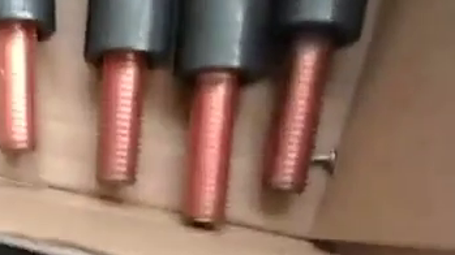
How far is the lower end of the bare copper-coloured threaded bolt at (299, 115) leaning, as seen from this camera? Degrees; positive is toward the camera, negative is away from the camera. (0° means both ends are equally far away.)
5
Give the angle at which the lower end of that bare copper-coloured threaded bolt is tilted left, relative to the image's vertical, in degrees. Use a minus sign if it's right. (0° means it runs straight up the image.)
13
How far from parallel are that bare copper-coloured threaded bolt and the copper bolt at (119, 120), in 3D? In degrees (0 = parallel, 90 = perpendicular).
8 degrees
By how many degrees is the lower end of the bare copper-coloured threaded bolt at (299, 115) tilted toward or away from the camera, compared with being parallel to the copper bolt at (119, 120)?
1 degree away from the camera
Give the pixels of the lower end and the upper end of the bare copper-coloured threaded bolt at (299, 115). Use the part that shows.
(282, 191) and (318, 35)
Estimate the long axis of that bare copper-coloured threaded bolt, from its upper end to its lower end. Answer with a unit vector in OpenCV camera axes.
(-0.17, 0.98, -0.05)
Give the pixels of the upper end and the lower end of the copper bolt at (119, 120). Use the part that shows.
(122, 51) and (115, 187)
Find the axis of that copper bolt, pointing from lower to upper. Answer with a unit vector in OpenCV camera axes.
(0.04, -1.00, 0.08)
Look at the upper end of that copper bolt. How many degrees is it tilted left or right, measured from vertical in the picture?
3 degrees right
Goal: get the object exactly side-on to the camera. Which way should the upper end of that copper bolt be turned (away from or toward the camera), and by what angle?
Turn it 5 degrees toward the camera
